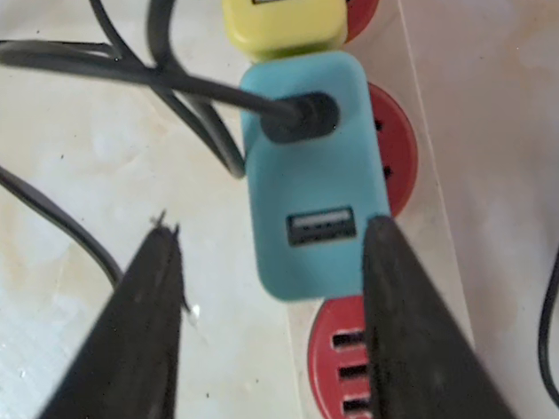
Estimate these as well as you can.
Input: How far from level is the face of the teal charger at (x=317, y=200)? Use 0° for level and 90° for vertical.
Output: 3°
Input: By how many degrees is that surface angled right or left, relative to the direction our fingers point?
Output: 4° left
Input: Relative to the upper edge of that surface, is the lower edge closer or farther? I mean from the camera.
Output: farther
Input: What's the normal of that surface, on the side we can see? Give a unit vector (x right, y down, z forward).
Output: [-0.04, 0.16, -0.99]
